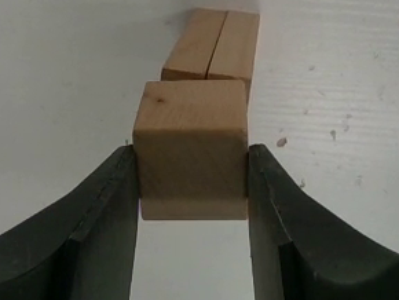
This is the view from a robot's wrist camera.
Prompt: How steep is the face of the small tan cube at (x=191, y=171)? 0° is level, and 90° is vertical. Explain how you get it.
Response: Normal (right, down, forward): [-0.08, 0.51, -0.86]
Up: [-0.13, 0.50, -0.86]
Result: 3°.

